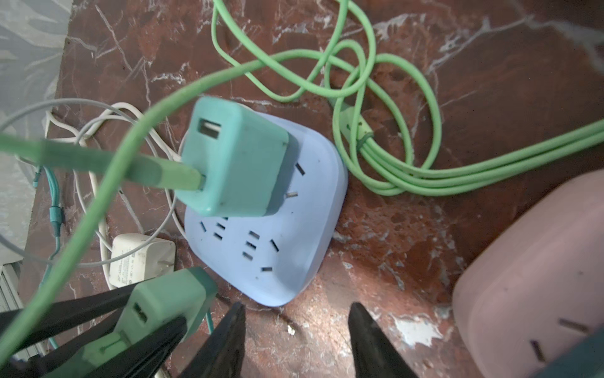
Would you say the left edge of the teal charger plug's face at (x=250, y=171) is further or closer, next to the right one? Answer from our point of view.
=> closer
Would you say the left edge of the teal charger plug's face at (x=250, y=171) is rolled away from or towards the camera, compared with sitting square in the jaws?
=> towards the camera
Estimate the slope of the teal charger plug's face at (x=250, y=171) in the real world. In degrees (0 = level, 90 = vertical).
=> 84 degrees
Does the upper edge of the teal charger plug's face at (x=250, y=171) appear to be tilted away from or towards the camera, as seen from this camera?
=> towards the camera
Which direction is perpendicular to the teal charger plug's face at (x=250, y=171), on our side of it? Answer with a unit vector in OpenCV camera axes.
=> (0.80, 0.38, -0.47)
